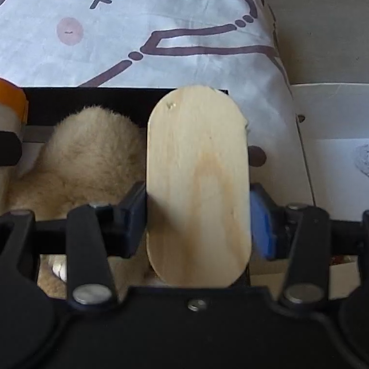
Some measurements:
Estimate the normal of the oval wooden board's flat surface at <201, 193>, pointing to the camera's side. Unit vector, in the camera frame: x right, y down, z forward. [-0.04, -0.18, -0.98]
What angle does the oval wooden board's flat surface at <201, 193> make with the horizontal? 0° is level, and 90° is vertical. 14 degrees.
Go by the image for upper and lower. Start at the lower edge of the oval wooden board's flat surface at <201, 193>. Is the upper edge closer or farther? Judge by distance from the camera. Farther.
